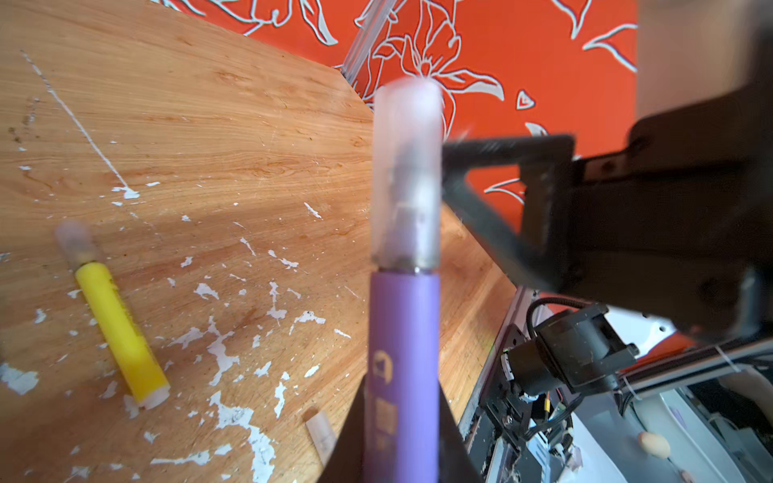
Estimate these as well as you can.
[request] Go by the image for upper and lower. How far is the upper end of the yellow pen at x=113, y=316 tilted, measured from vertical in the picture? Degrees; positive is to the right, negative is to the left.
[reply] -27
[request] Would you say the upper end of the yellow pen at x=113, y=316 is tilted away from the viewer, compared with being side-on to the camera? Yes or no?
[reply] Yes
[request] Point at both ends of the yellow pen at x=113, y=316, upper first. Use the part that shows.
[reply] x=65, y=220 and x=157, y=405
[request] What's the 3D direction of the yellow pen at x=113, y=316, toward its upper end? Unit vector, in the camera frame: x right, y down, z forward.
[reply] x=-0.63, y=-0.75, z=0.19
